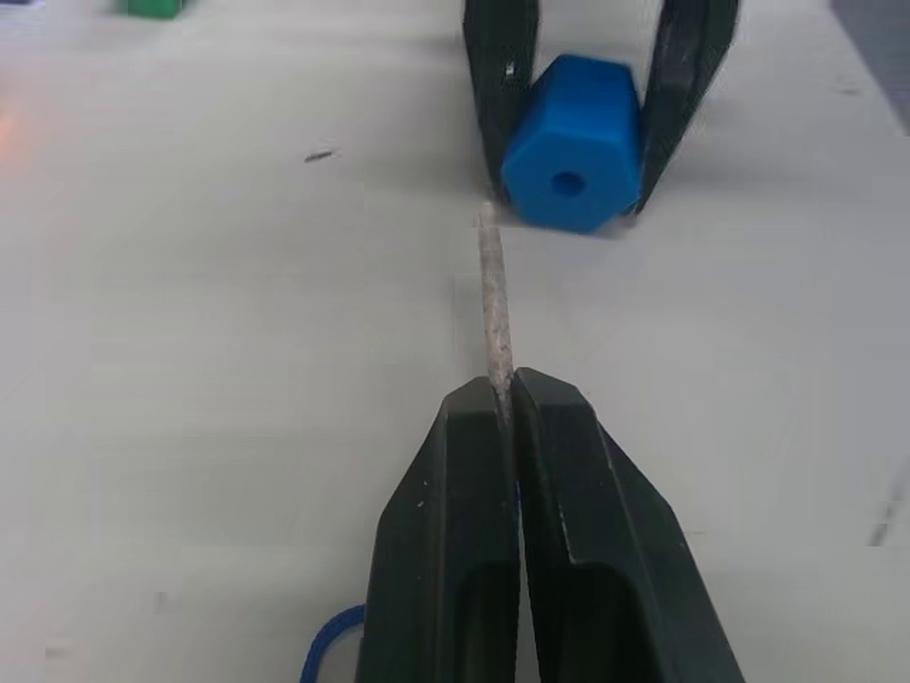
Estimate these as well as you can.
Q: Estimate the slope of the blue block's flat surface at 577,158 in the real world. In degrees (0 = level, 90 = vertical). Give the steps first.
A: Normal (right, down, forward): x=-0.24, y=0.80, z=-0.55
Up: x=-0.03, y=-0.54, z=-0.84
Result: 87 deg
